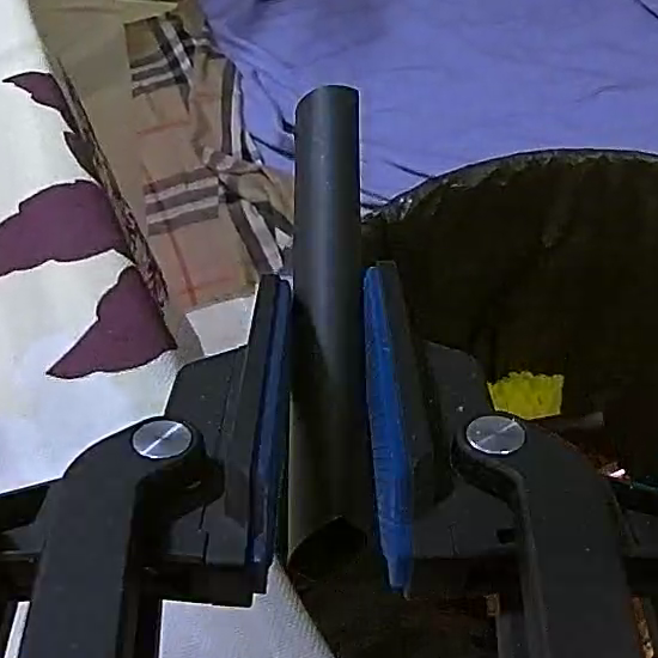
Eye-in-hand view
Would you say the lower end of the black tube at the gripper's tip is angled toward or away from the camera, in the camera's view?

Toward the camera.

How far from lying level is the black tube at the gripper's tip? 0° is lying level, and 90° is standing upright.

1 deg.

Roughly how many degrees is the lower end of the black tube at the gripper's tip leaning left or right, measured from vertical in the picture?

1 deg right.

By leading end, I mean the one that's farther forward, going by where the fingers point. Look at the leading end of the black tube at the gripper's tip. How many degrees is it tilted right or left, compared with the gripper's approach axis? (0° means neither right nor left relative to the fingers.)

1 deg left.

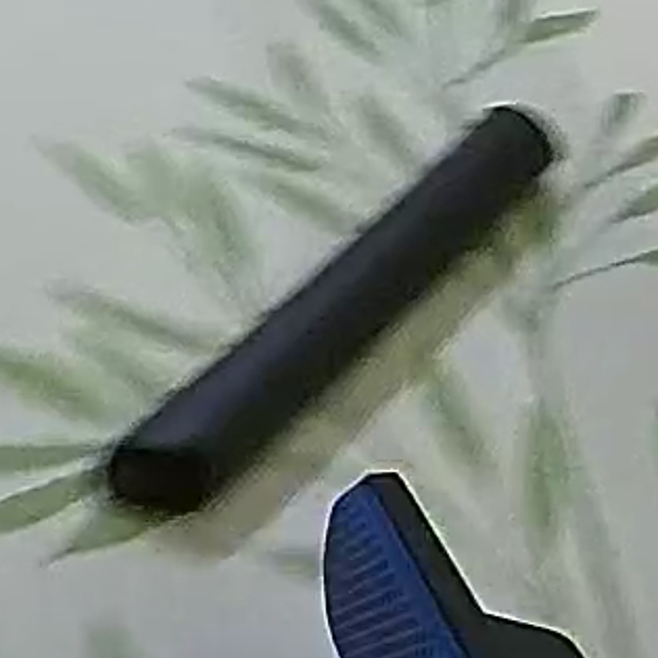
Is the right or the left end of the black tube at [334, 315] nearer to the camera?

The left end.

